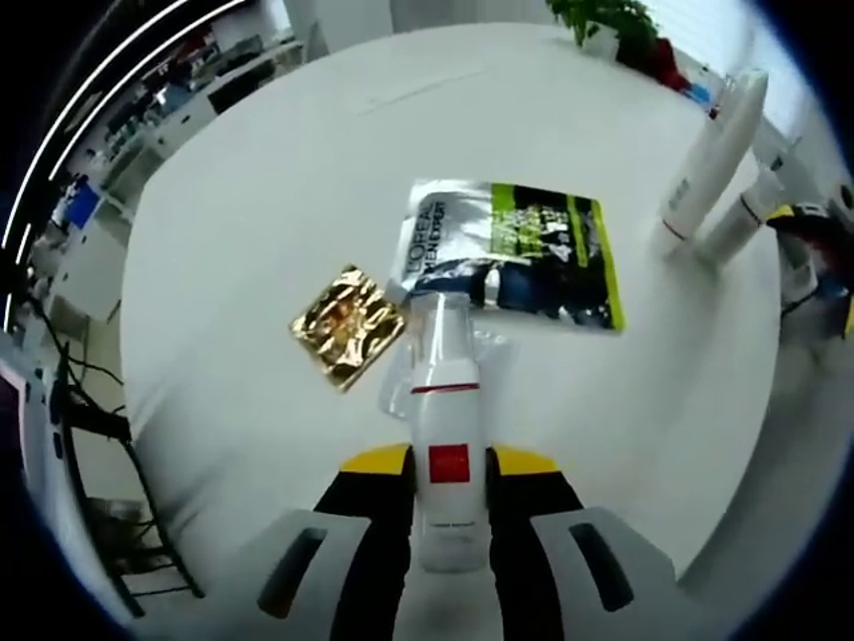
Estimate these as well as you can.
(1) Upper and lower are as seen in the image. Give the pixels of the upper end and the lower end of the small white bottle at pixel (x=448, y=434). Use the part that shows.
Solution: (x=442, y=293) and (x=453, y=572)
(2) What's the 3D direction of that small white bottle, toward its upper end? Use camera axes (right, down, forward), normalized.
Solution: [-0.03, -0.95, 0.32]
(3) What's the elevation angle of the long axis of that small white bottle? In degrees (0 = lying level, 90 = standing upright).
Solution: 4°
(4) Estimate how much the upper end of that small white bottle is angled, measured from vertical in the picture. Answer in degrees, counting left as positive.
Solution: 2
